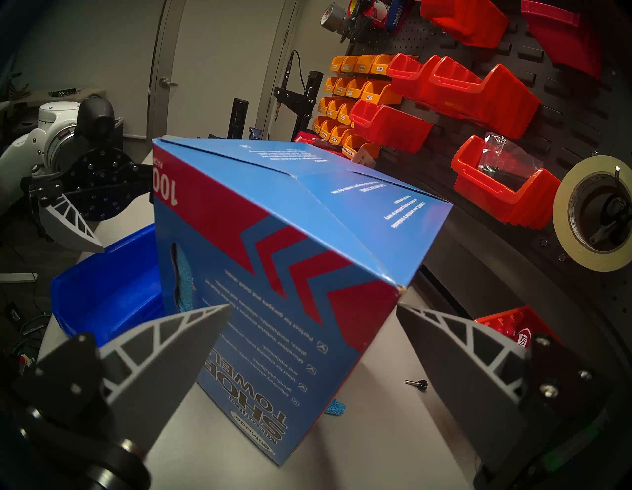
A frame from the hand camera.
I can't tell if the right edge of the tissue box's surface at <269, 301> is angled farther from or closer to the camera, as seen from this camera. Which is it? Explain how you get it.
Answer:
Normal (right, down, forward): [-0.54, 0.31, -0.78]
Result: Closer to the camera
